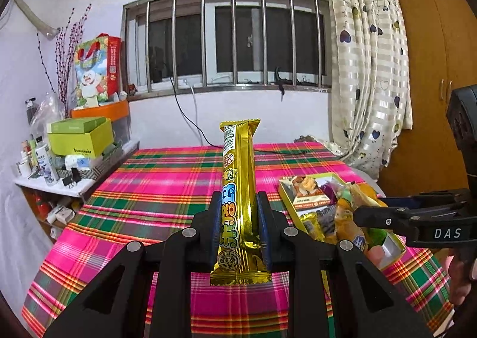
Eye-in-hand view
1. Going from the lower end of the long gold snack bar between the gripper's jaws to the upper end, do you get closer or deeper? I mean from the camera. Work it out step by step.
Ends: upper (x=239, y=119); lower (x=240, y=285)
Axis, lower to upper (right, down, forward): (-0.01, -0.87, 0.49)
Result: deeper
